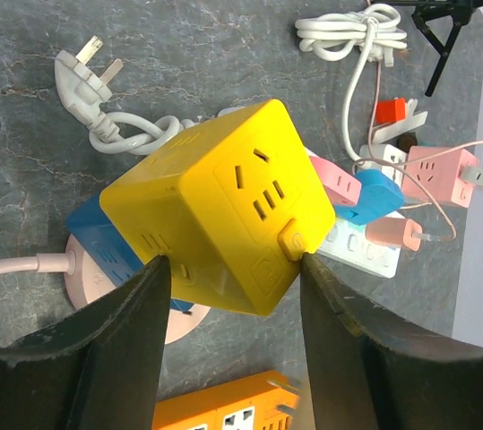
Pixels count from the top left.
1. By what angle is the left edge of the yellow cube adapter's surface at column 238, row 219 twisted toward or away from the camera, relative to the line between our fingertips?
Toward by 39 degrees
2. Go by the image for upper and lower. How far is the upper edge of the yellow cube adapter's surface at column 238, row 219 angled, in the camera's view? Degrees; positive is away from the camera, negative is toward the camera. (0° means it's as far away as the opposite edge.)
0
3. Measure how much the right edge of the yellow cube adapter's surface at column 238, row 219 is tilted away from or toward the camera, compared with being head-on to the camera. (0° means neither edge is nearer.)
Away by 39 degrees
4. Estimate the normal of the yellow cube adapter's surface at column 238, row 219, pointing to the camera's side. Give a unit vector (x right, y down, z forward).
[0.64, -0.01, -0.77]
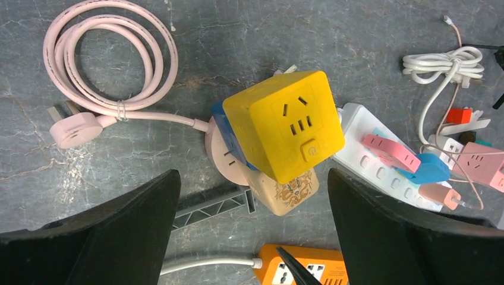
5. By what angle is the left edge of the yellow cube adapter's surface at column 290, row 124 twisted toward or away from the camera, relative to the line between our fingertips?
Toward by 21 degrees
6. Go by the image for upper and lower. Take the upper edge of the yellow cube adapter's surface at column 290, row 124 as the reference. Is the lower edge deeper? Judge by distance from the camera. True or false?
True
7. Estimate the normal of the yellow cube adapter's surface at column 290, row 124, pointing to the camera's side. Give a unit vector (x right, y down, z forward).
[0.34, 0.19, -0.92]
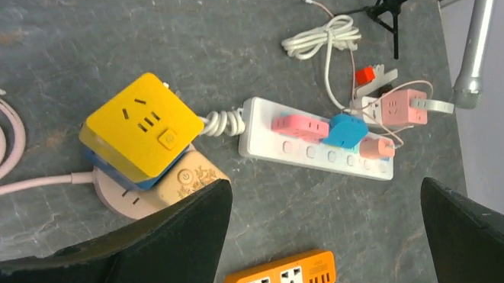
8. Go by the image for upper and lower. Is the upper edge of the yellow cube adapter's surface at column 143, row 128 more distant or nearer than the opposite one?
More distant
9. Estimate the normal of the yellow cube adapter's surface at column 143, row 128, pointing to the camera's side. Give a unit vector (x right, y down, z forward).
[0.44, -0.15, -0.89]
